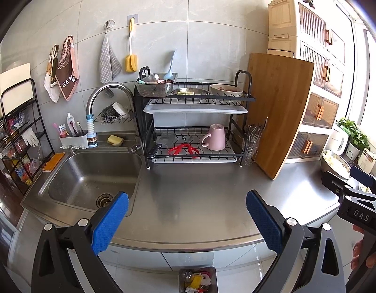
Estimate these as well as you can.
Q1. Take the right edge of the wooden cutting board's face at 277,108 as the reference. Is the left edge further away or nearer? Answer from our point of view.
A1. further away

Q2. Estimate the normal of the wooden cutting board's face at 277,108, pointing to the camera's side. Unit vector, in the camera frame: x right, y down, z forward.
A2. (-0.95, 0.08, -0.31)

